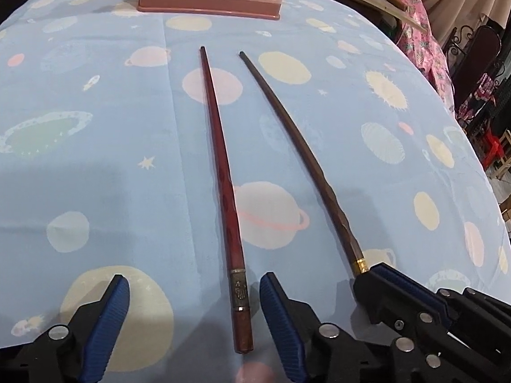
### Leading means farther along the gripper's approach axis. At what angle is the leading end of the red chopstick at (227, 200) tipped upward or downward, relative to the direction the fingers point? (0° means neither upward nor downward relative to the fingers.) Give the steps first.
Ends: upper (201, 46); lower (244, 354)
Axis, lower to upper (right, down, forward): (-0.17, -0.86, 0.49)
Fingers: (-0.23, -0.21, 0.95)
Result: 47° upward.

